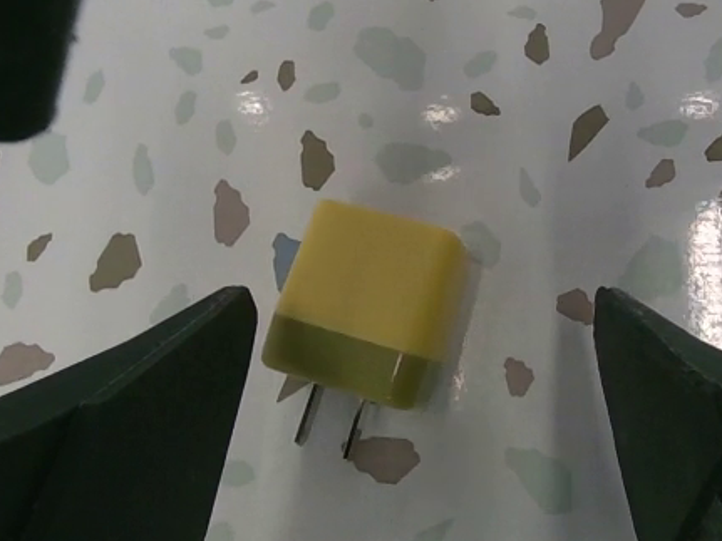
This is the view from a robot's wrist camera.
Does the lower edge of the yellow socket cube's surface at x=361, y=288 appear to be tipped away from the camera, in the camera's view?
no
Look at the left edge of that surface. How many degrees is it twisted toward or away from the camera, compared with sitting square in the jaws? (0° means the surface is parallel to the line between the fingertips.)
8 degrees away from the camera
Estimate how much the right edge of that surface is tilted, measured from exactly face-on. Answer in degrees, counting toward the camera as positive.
16
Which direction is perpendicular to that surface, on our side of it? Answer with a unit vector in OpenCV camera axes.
x=-0.27, y=-0.21, z=-0.94
